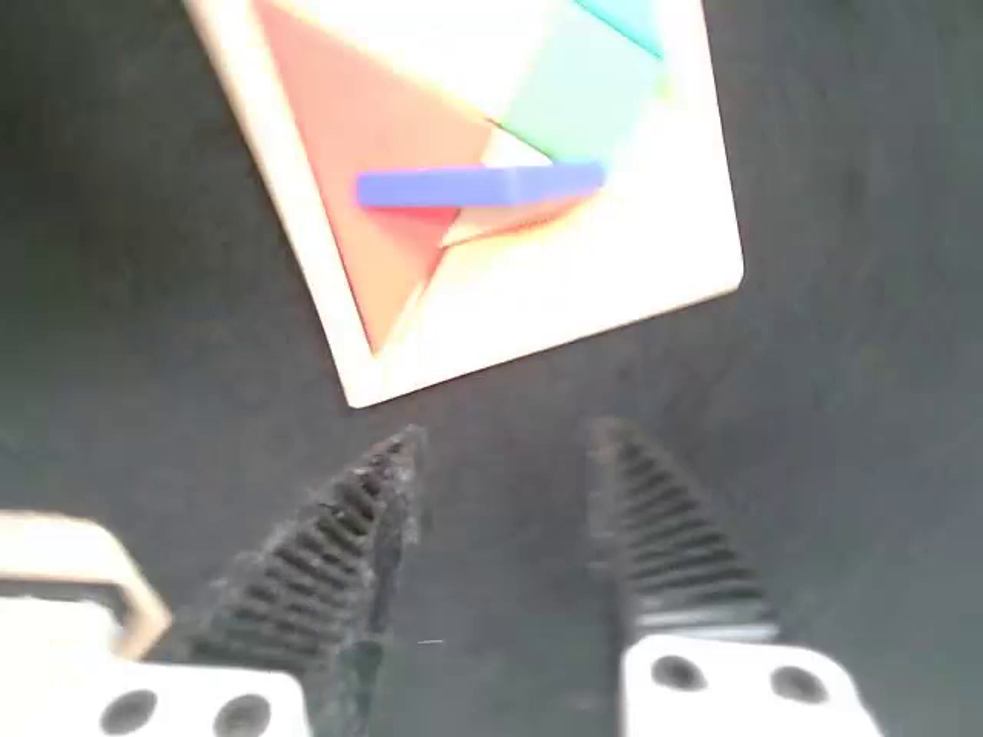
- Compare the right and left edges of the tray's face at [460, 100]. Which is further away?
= right
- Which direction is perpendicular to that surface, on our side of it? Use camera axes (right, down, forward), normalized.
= (0.24, 0.27, -0.93)
